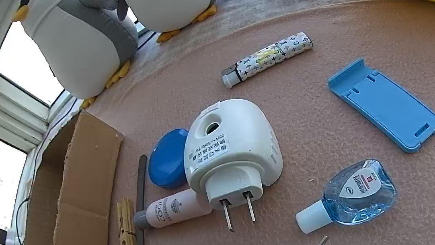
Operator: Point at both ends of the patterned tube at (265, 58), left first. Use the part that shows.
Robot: (222, 82) and (310, 37)
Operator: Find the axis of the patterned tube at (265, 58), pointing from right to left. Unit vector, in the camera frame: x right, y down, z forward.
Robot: (-0.82, 0.50, 0.26)
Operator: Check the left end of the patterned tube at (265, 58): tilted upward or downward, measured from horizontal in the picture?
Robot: down
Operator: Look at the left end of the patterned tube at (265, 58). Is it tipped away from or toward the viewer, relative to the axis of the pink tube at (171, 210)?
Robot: toward
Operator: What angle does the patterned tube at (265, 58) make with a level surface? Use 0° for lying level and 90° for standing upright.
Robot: 1°
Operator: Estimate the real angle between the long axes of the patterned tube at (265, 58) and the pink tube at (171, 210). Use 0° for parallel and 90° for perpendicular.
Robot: 14°
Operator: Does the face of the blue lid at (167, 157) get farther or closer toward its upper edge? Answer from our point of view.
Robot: farther
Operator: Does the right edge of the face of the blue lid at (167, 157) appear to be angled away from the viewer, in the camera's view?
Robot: no
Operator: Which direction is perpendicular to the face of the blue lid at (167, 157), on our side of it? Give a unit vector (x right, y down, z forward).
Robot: (-0.51, -0.52, -0.69)
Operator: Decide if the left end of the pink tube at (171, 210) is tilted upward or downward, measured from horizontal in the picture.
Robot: down
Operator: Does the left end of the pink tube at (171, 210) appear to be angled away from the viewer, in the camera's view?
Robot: yes
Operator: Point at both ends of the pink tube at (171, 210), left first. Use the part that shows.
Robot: (134, 224) and (209, 197)
